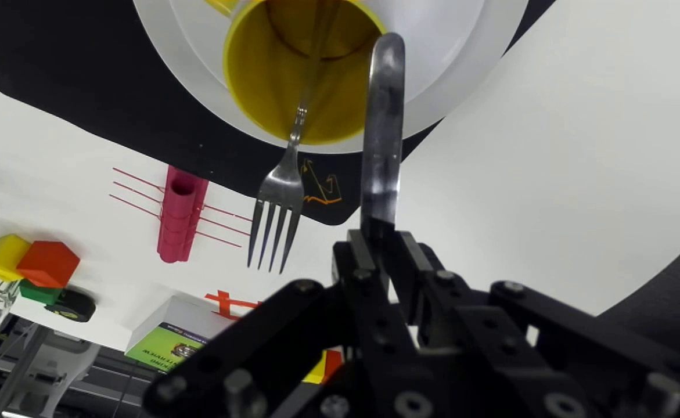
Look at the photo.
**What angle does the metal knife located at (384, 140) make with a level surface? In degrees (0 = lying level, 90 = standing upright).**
43°

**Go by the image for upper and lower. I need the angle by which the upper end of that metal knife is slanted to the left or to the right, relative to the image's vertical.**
right by 5°

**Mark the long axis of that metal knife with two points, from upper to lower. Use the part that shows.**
(392, 32) and (376, 237)

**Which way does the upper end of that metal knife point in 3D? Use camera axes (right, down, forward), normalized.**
[0.07, -0.99, -0.14]

